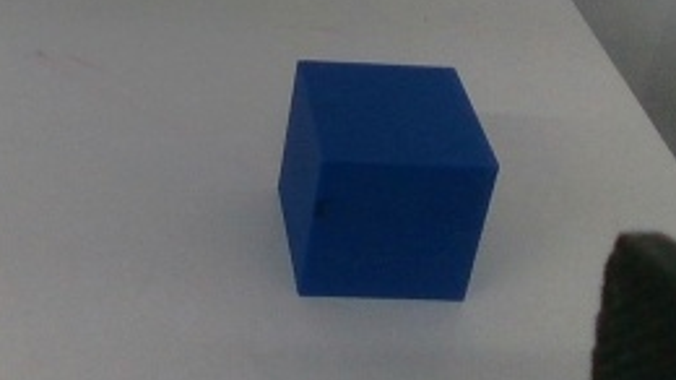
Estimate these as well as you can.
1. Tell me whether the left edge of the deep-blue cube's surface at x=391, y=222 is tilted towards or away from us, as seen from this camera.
Towards
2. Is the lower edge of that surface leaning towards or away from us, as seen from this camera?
Away
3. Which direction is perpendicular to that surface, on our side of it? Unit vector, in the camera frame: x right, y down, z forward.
[0.14, 0.62, -0.77]
